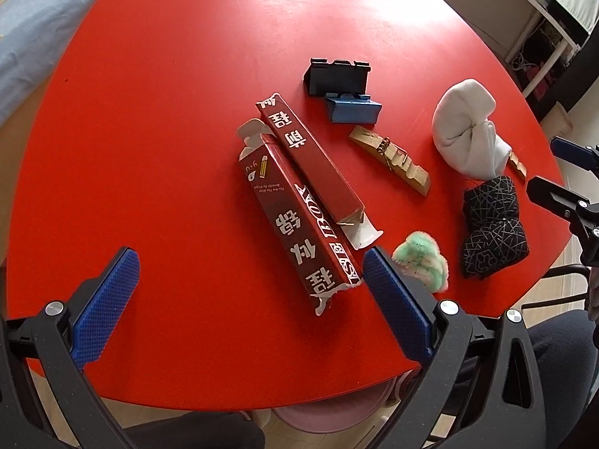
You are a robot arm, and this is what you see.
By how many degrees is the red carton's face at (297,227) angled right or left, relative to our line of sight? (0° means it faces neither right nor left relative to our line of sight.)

Left by 25 degrees

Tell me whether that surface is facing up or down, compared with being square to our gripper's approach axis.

Up

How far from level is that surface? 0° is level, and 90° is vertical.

42 degrees

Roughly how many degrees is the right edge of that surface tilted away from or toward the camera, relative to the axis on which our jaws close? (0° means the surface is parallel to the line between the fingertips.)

Toward by 36 degrees

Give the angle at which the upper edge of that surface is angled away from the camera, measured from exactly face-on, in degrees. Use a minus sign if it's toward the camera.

-5

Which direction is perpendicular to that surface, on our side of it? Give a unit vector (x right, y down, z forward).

x=-0.42, y=0.07, z=-0.91

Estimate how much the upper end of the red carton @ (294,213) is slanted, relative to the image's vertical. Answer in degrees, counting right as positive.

-30

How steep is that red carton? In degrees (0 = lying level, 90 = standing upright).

1 degree

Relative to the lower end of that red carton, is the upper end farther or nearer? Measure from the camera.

Farther

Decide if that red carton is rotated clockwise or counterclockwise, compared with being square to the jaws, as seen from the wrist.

Counterclockwise

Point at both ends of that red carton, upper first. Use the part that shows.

(242,125) and (344,302)

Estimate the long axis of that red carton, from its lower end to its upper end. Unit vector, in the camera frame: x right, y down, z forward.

x=-0.49, y=-0.86, z=0.17

